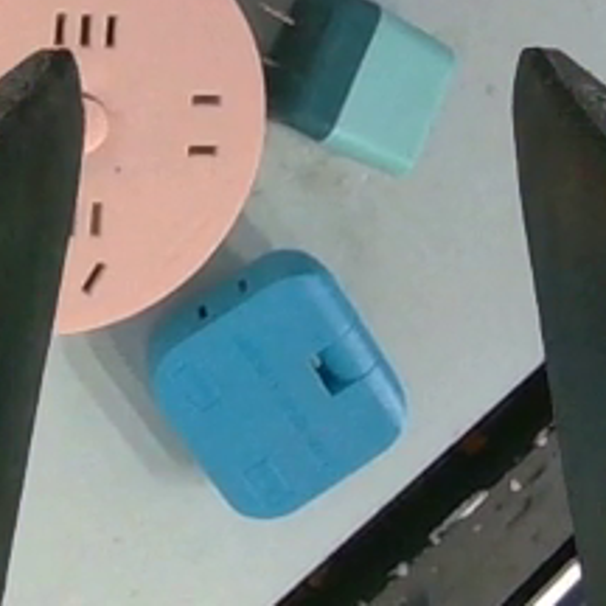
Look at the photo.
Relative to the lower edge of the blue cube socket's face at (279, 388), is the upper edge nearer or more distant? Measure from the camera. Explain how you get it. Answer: Normal (right, down, forward): x=0.28, y=0.43, z=-0.86
Result: Nearer.
